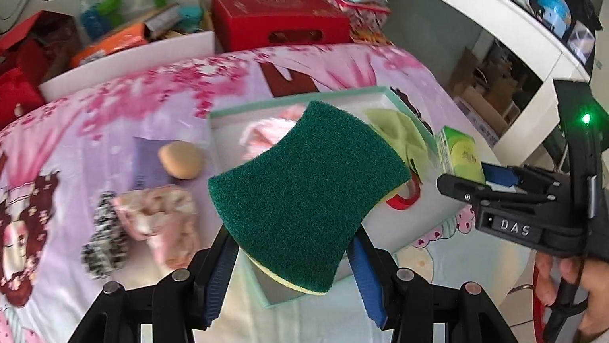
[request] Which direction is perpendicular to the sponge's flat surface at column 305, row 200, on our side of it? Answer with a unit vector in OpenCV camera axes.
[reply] (0.16, -0.49, -0.86)
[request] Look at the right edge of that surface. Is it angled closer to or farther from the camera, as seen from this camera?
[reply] farther from the camera
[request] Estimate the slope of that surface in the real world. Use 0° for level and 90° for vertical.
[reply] 5°
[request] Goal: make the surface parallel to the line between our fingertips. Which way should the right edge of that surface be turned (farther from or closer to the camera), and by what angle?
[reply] turn it closer to the camera by 5°
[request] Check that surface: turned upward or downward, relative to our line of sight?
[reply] upward
